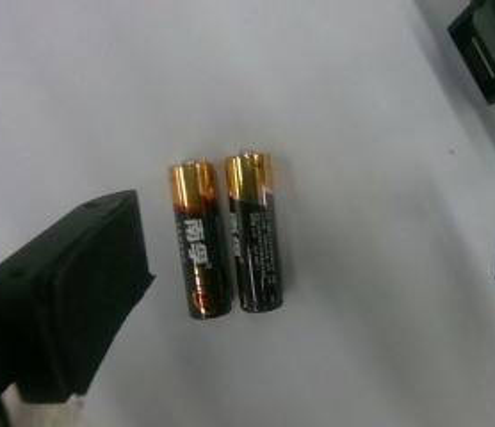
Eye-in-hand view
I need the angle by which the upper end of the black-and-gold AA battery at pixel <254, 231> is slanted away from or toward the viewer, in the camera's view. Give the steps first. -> Ends: upper <246, 151>; lower <261, 312>
Axis, lower to upper (right, down, forward): (-0.09, -0.99, -0.08)
Result: toward the viewer by 8°
